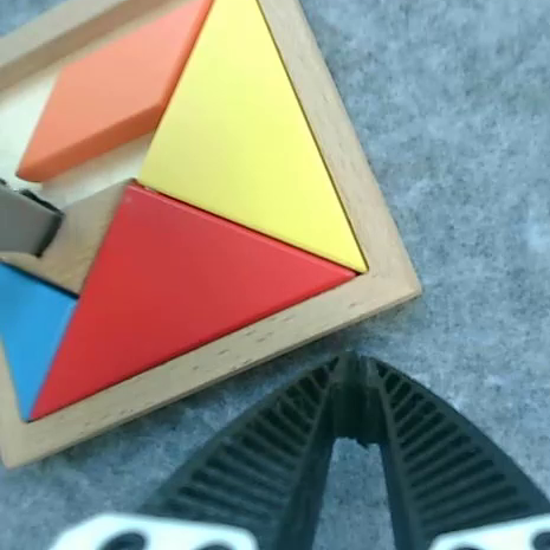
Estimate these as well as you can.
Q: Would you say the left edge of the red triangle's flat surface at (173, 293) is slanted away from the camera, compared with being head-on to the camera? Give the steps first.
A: Normal (right, down, forward): [-0.35, -0.09, -0.93]
Result: Yes
